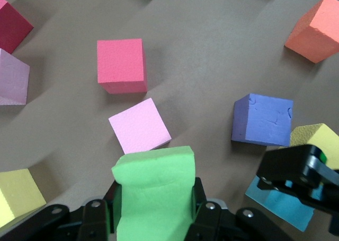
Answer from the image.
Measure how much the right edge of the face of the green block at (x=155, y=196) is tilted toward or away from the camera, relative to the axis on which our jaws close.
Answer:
away by 1°
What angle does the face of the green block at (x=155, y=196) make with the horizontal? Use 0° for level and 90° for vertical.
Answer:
5°
